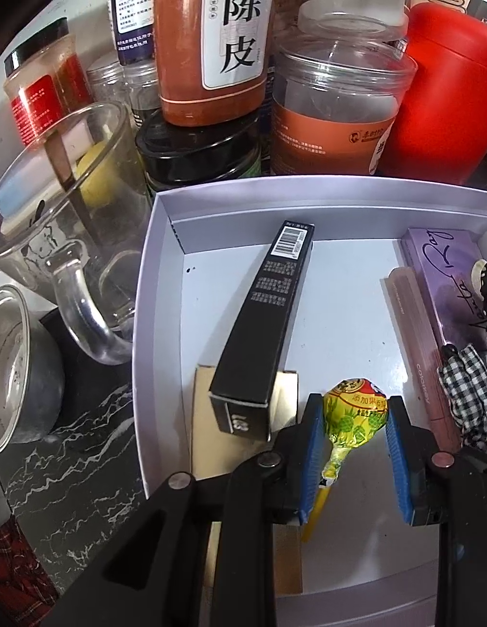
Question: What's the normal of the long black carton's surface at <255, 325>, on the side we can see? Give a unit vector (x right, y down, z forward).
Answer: (0.00, -0.73, -0.68)

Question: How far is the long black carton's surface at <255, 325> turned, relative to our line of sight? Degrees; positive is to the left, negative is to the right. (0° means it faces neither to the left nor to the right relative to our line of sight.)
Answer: -2

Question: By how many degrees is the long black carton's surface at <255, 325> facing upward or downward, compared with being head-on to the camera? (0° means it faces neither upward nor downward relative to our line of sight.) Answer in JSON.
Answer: {"direction": "up", "degrees": 45}

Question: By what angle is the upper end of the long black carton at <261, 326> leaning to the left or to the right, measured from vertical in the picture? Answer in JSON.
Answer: {"direction": "right", "degrees": 19}

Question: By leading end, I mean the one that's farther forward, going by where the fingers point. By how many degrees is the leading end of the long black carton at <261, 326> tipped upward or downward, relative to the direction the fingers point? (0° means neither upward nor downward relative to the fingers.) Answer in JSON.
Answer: {"direction": "up", "degrees": 28}

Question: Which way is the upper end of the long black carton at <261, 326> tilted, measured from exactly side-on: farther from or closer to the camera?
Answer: Farther

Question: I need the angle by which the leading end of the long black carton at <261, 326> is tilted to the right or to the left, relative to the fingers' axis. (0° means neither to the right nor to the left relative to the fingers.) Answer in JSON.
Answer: {"direction": "right", "degrees": 1}

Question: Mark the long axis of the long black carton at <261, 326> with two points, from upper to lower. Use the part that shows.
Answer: <300, 221> and <229, 433>

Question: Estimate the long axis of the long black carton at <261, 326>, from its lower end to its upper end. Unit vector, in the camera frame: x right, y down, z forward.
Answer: (0.28, -0.66, 0.70)

